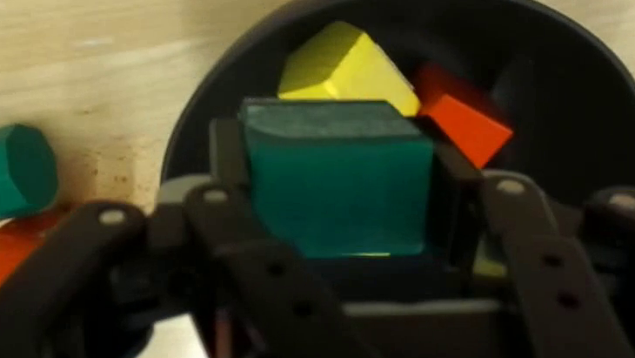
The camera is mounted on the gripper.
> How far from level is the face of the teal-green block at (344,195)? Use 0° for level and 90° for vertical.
17°
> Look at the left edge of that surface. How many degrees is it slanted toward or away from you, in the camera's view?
12° toward
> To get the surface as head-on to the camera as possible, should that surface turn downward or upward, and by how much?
turn it 19° up
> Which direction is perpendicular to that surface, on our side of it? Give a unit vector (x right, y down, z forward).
[0.15, 0.30, -0.94]
